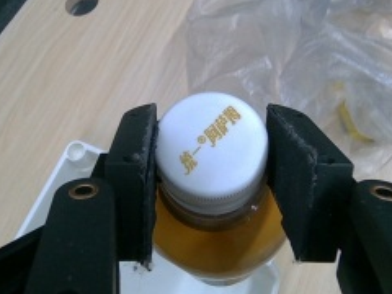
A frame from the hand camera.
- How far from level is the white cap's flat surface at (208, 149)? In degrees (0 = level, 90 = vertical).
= 4°
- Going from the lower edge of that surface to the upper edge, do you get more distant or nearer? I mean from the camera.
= more distant
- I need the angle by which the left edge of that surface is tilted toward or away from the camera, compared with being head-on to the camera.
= 0°
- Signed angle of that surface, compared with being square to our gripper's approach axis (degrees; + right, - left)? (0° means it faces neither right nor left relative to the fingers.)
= -5
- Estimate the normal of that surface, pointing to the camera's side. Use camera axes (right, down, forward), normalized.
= (-0.03, -0.30, -0.95)
